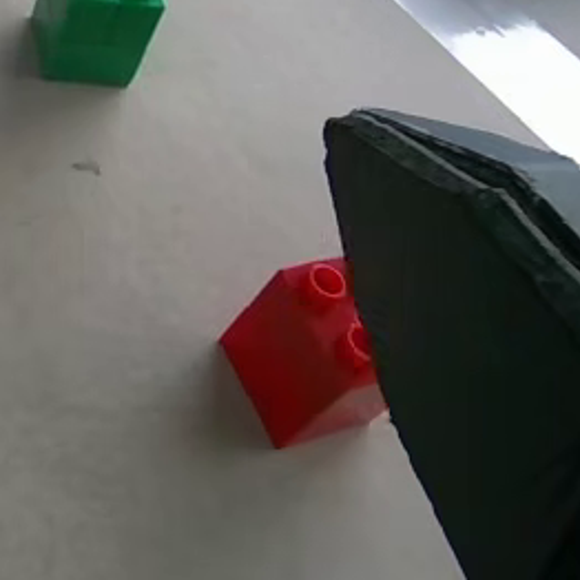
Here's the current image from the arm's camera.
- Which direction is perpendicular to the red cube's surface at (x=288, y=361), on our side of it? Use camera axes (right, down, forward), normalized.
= (-0.74, 0.20, -0.64)
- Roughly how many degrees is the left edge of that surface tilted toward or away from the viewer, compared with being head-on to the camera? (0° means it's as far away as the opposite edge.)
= Away by 50 degrees.
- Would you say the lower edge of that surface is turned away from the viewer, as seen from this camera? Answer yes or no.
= Yes.
